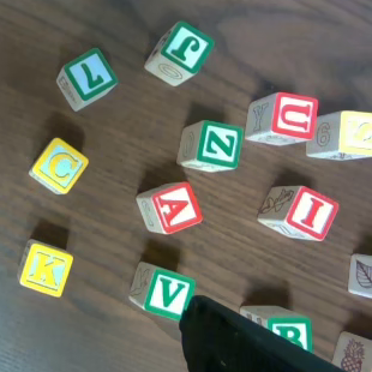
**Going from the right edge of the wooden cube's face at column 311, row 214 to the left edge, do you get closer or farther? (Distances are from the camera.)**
closer

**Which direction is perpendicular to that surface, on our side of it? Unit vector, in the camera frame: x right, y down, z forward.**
[0.44, -0.04, -0.90]

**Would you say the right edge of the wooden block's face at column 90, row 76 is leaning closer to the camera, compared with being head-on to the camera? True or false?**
false

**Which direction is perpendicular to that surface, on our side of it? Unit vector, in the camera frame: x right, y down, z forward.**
[0.45, -0.04, -0.89]

